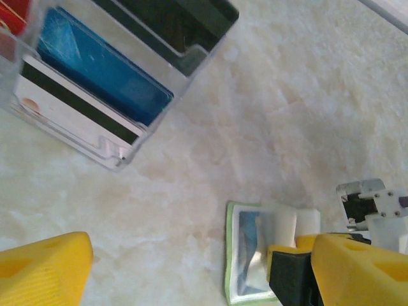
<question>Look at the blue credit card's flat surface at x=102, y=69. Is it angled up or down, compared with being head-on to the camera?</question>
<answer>down</answer>
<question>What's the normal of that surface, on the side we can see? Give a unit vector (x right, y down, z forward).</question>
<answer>x=-0.06, y=0.62, z=-0.78</answer>
